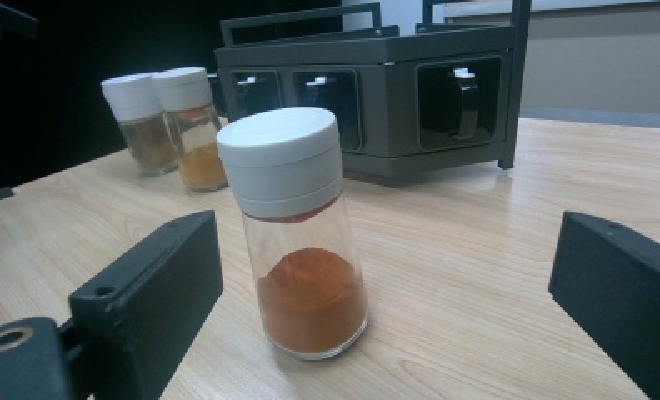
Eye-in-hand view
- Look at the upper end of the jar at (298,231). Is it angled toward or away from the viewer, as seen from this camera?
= toward
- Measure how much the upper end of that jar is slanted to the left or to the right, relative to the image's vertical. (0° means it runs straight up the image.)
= left by 9 deg
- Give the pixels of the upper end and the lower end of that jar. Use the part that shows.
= (279,109) and (318,359)
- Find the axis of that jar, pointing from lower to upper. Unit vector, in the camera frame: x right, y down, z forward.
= x=-0.10, y=-0.90, z=-0.43
